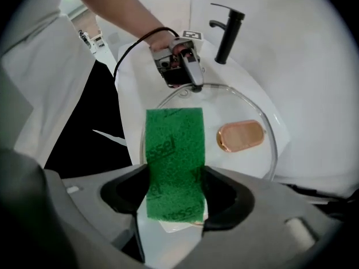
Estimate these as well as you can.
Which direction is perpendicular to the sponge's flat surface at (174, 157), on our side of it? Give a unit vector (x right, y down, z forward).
[0.03, -0.04, -1.00]
